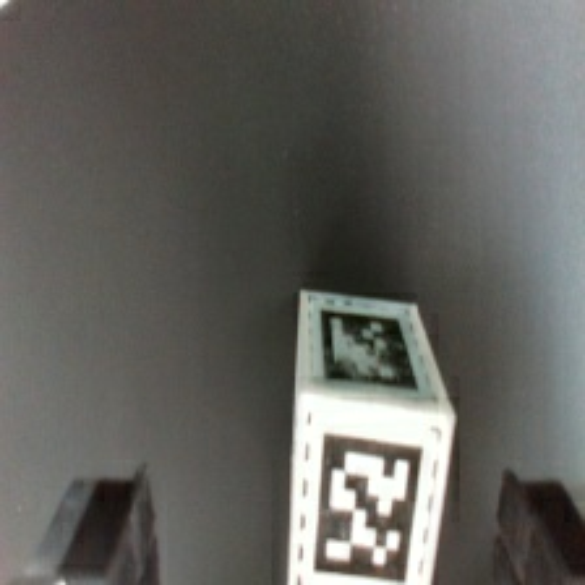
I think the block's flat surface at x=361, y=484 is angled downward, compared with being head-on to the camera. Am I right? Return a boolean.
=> true
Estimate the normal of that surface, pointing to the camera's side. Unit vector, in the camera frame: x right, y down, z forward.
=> (-0.03, 0.38, -0.92)
